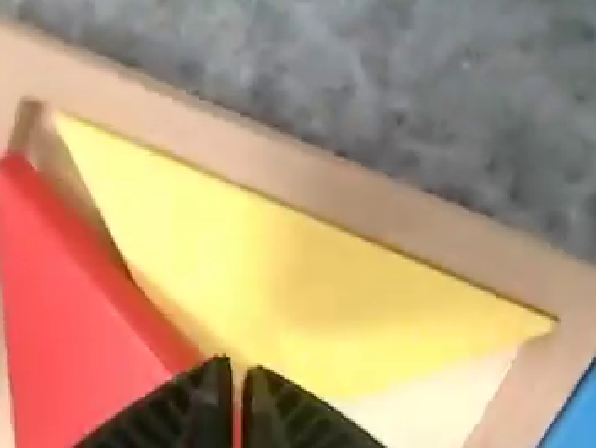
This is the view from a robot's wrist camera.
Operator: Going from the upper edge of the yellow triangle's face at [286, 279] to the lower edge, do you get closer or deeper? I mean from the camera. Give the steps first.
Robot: Normal (right, down, forward): (-0.03, 0.28, -0.96)
Result: deeper
